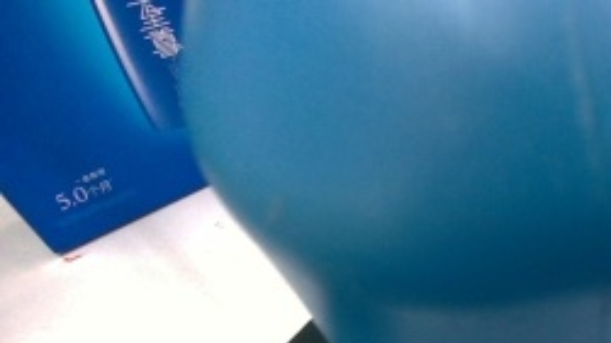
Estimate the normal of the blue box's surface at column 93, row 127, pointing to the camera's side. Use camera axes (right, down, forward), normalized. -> [0.50, 0.26, -0.83]
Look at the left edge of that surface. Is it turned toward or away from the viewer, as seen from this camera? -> toward
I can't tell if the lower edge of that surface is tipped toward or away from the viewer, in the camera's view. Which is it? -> away
